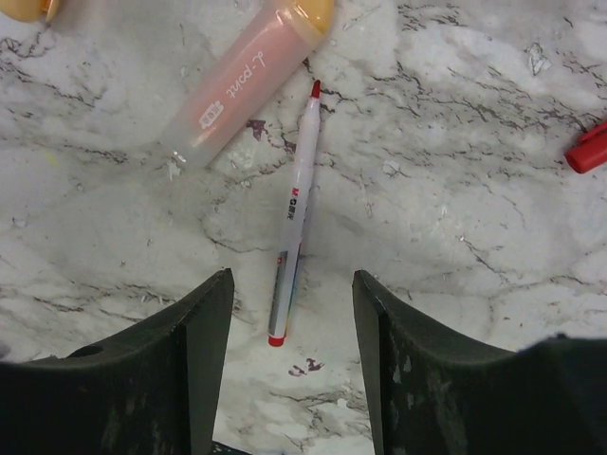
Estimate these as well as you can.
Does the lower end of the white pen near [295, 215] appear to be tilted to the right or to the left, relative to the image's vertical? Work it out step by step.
Ends: lower [275, 346]; upper [316, 80]
Result: left
